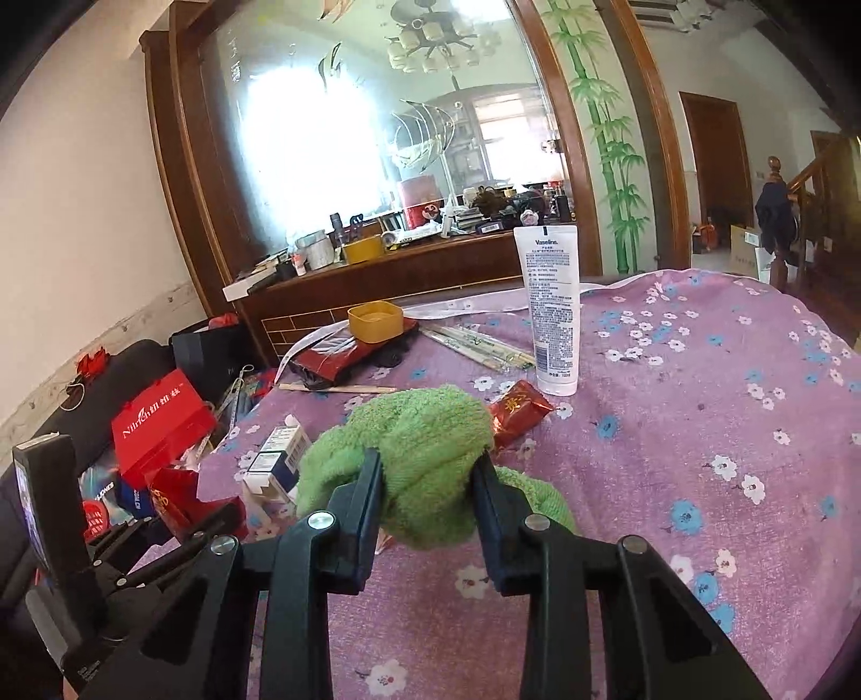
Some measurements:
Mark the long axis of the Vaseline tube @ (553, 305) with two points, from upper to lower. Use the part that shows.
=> (541, 215) and (558, 396)
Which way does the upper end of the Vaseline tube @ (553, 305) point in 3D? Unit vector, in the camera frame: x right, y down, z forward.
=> x=-0.20, y=-0.92, z=-0.33
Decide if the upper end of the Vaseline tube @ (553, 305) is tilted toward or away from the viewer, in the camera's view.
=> Toward.
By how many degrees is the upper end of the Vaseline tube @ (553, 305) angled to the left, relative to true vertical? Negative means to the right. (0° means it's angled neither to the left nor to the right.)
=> 1
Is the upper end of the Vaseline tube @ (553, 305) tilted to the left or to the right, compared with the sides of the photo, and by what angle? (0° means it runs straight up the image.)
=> 5° left.
